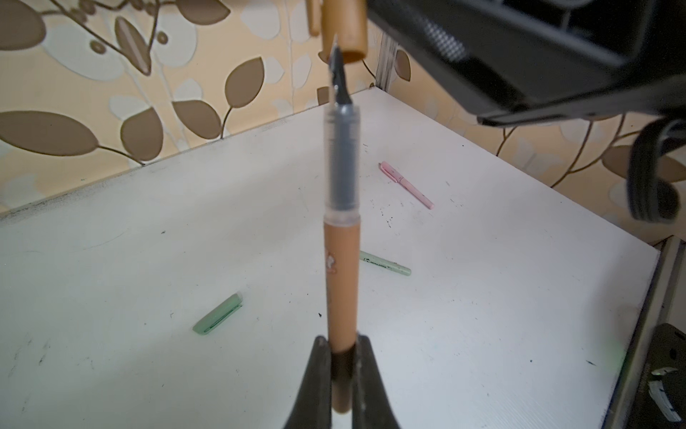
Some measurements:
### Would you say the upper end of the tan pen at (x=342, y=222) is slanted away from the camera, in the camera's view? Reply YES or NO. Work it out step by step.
Ends: upper (x=339, y=40); lower (x=345, y=412)
Axis, lower to upper (right, down, forward): (-0.02, -0.95, -0.30)
Result: NO

